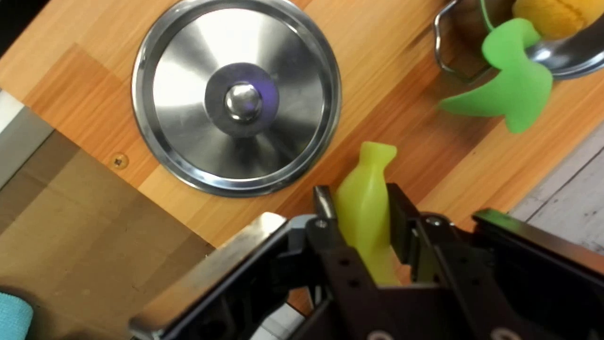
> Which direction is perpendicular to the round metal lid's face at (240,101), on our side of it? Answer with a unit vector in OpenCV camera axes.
x=0.18, y=0.26, z=-0.95
